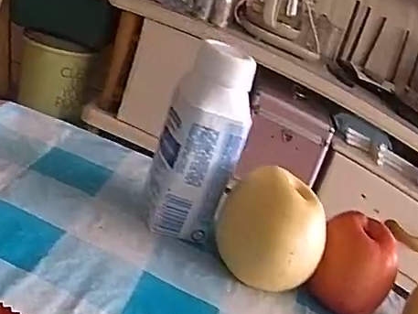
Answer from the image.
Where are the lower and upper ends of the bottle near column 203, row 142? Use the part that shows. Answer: column 171, row 239 and column 228, row 44
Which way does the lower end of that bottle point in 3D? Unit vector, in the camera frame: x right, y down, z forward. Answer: x=-0.33, y=0.90, z=0.29
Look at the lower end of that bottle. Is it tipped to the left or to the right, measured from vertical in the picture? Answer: to the left
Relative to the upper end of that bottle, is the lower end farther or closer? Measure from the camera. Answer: farther
